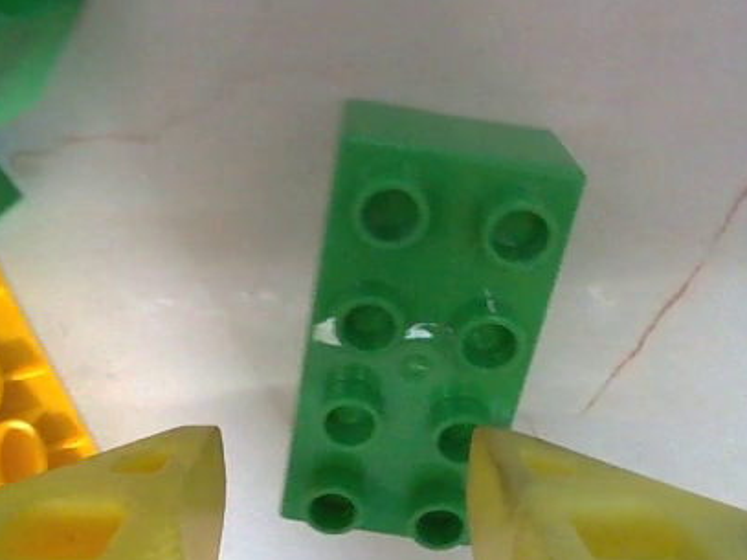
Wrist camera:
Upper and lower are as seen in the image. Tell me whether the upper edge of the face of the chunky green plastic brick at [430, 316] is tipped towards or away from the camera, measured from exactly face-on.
Towards the camera
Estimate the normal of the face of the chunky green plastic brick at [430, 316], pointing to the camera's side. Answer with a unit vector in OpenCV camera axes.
x=-0.01, y=0.44, z=-0.90
